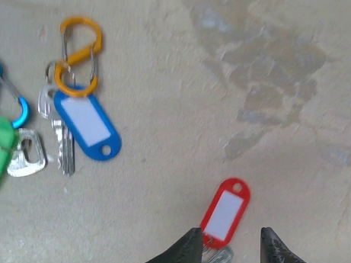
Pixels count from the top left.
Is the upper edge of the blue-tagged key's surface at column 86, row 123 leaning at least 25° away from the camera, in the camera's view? no
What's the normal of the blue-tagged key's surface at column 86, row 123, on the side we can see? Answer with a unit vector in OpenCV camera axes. [0.13, -0.26, -0.96]
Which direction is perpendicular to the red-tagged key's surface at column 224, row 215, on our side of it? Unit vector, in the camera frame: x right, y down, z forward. [0.07, -0.28, -0.96]
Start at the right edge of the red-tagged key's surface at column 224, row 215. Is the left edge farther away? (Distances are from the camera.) no
